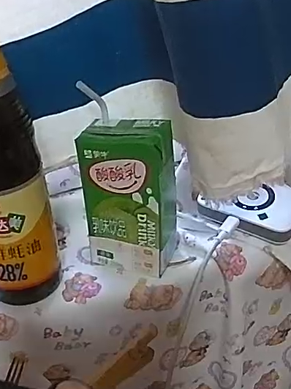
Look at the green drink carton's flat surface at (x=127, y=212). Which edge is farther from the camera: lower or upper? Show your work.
Normal (right, down, forward): x=-0.36, y=0.47, z=-0.80
Result: lower

